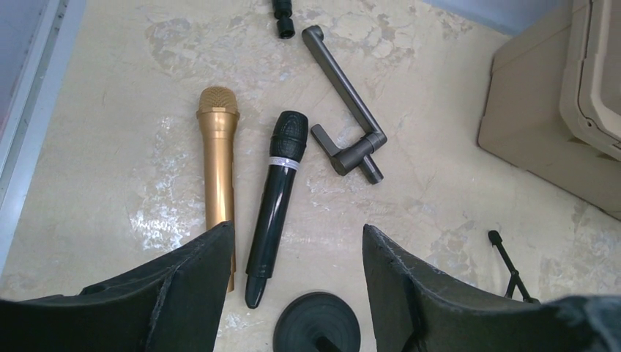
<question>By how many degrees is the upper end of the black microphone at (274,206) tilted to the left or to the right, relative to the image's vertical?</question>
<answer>Right by 12 deg.</answer>
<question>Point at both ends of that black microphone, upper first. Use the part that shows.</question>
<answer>(295,111) and (252,308)</answer>
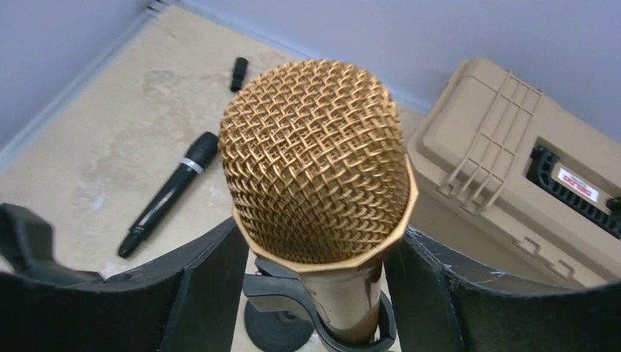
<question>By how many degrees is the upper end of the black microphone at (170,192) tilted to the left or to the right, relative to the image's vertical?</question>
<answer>Right by 38 deg.</answer>
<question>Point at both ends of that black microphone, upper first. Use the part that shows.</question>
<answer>(215,135) and (120,256)</answer>
